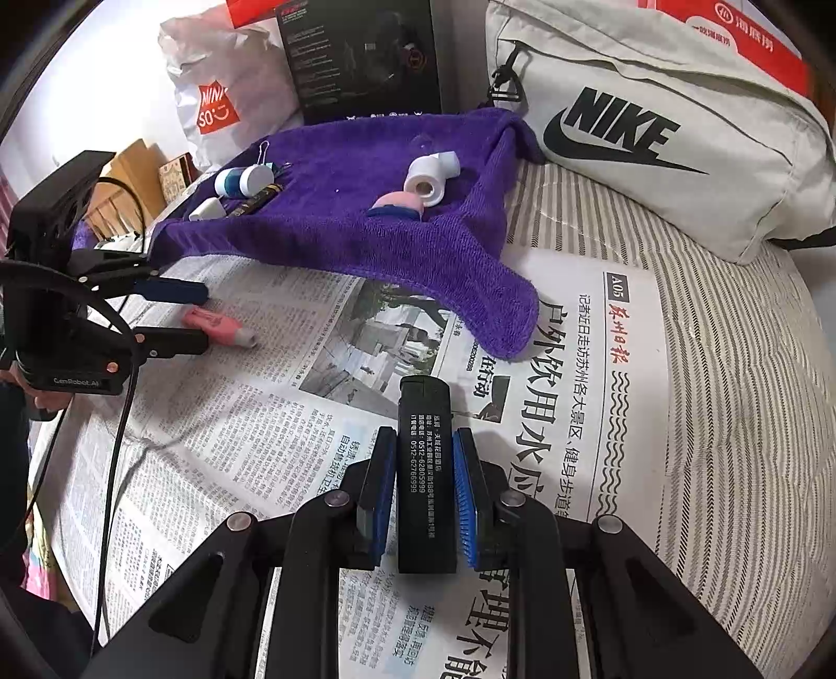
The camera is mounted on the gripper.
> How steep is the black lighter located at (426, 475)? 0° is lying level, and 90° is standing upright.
1 degree.
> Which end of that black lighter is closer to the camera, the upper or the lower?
Lower.
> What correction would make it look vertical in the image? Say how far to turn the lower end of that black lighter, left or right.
Turn it 1 degree left.
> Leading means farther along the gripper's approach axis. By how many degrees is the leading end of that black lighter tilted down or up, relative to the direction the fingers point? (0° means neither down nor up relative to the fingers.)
41 degrees up.
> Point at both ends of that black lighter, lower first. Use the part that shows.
(426, 573) and (425, 376)
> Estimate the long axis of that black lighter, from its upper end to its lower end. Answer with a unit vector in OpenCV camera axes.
[0.00, 0.80, -0.60]
